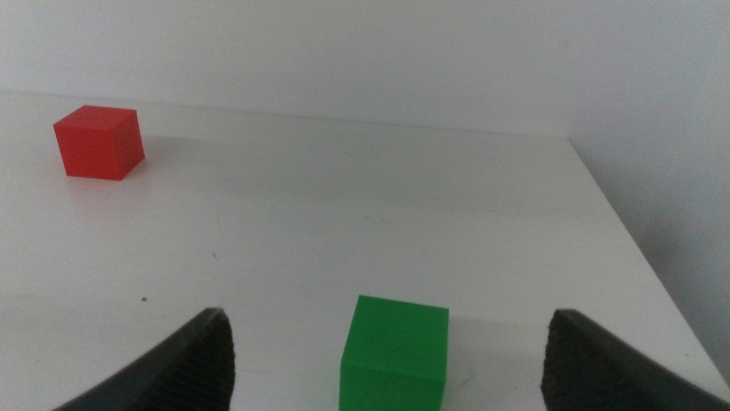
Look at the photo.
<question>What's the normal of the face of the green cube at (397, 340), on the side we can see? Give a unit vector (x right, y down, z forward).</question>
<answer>(0.05, -0.86, -0.51)</answer>
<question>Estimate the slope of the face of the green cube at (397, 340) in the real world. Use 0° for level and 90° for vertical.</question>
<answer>1 deg</answer>
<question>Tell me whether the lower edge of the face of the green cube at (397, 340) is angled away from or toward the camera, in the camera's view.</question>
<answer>toward</answer>
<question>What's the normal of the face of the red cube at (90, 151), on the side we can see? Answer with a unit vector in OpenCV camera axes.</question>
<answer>(-0.06, 0.47, -0.88)</answer>
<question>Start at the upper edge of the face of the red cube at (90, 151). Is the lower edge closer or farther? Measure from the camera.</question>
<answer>farther</answer>
